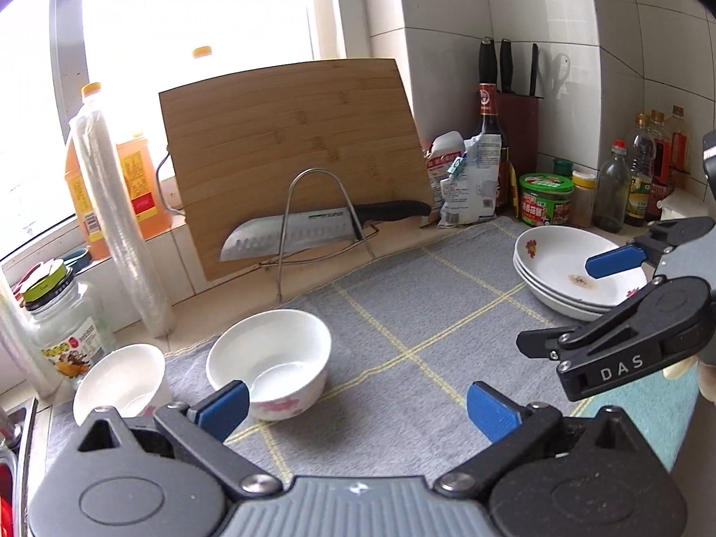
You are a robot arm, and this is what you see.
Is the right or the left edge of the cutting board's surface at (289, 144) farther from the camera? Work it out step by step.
Normal (right, down, forward): [0.45, 0.08, -0.89]
Result: the right edge
